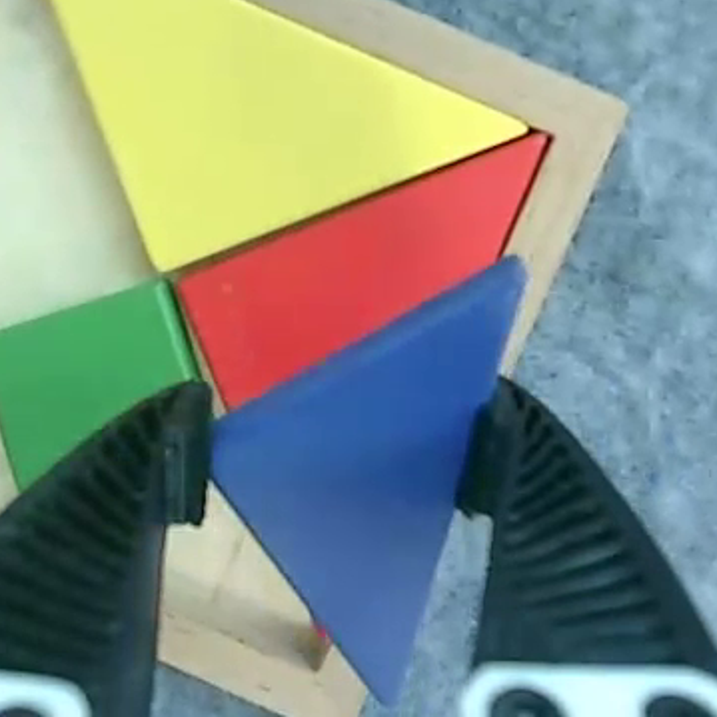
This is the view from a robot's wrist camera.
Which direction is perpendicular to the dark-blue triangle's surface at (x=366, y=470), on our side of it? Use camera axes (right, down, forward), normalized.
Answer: x=0.15, y=0.50, z=-0.85
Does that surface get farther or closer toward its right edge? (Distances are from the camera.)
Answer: Farther.
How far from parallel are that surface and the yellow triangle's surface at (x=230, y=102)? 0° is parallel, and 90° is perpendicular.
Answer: 24°.
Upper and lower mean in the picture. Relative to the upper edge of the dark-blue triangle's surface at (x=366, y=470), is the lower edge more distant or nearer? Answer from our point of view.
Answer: More distant.
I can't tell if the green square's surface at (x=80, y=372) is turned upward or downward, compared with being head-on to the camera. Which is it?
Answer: Down.
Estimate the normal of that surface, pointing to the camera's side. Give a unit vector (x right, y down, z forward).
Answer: x=0.00, y=0.14, z=-0.99
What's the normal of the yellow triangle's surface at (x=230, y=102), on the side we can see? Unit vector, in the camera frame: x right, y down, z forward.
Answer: x=0.01, y=0.12, z=-0.99
